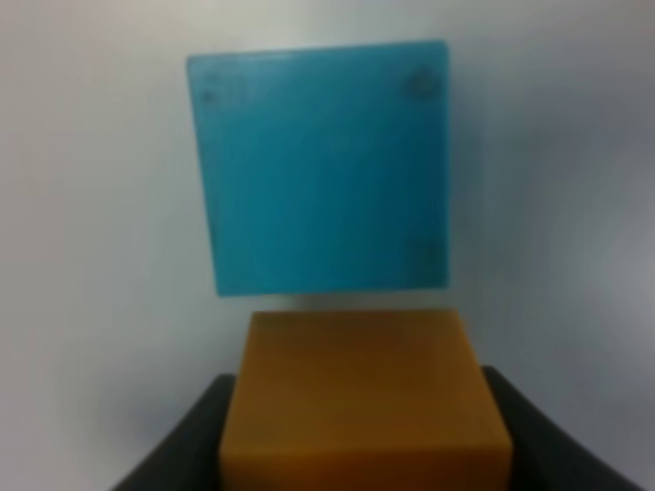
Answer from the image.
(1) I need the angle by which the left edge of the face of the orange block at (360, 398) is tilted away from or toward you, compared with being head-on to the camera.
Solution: 2 deg toward.
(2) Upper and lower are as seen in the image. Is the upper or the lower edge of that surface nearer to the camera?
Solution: Lower.
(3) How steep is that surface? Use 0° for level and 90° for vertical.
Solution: 81 deg.
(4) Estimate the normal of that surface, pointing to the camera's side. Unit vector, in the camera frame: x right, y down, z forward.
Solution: [0.00, -0.90, -0.44]
